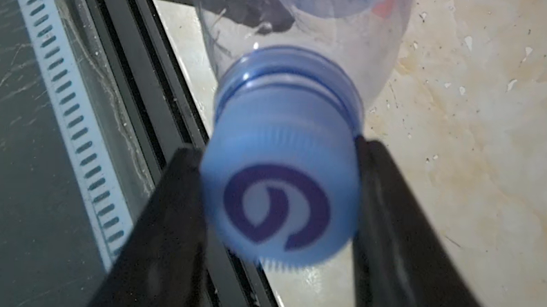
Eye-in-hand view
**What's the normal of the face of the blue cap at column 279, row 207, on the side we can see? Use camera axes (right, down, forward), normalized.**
[-0.08, 0.70, -0.71]

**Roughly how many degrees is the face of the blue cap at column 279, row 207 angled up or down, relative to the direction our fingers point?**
8° up

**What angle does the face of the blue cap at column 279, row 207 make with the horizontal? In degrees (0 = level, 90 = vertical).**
30°

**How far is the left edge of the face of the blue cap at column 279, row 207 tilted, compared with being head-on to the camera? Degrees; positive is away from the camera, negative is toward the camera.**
6

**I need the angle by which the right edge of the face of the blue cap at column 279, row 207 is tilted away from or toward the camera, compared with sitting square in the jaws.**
4° toward the camera

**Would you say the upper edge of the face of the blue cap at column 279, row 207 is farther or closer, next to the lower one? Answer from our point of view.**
Closer

